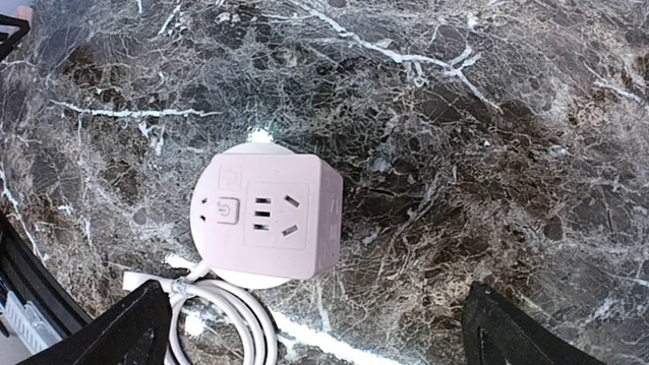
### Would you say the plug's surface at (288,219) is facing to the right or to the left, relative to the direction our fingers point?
Left

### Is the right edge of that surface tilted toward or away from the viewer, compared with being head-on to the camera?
Toward

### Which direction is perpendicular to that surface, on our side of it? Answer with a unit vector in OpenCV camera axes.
x=-0.20, y=-0.14, z=-0.97

